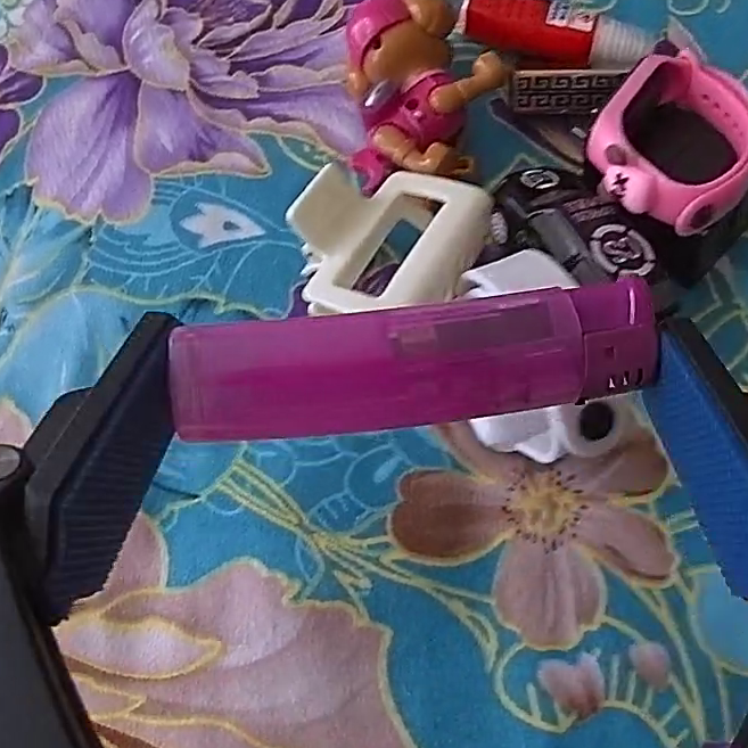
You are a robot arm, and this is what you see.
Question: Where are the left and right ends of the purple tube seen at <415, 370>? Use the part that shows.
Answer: <170, 392> and <657, 328>

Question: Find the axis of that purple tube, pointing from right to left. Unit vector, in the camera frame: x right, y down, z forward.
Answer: x=-0.99, y=0.12, z=-0.07

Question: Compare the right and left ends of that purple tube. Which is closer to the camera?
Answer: Left.

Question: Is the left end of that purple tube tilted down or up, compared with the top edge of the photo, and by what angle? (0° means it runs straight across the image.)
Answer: Down by 8°.

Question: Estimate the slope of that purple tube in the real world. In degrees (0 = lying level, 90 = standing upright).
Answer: 8°.

